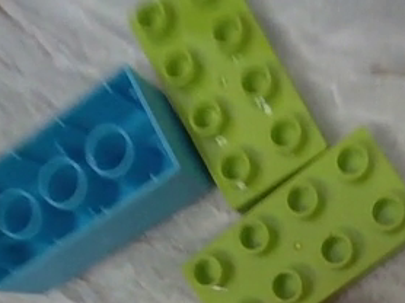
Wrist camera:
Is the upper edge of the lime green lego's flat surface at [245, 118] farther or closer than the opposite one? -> farther
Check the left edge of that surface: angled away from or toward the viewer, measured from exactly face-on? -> away from the viewer
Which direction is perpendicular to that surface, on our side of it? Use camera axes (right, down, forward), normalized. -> (-0.41, -0.27, -0.87)
